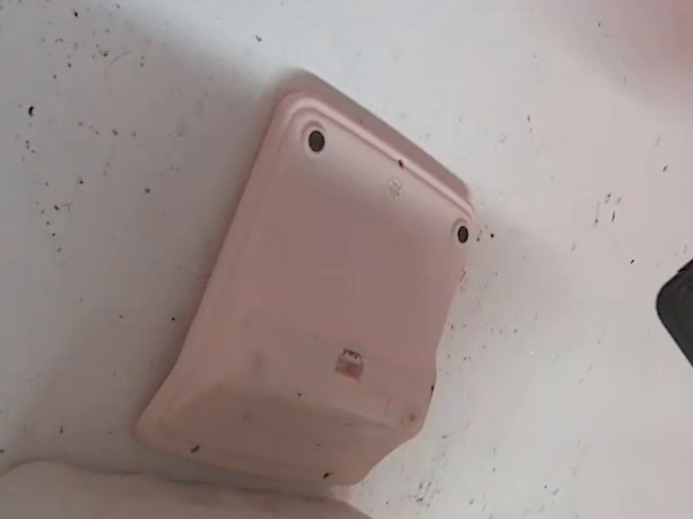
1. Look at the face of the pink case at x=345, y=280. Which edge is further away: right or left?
The right edge
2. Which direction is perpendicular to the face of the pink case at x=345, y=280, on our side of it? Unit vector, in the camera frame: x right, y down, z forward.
(0.60, 0.04, -0.80)
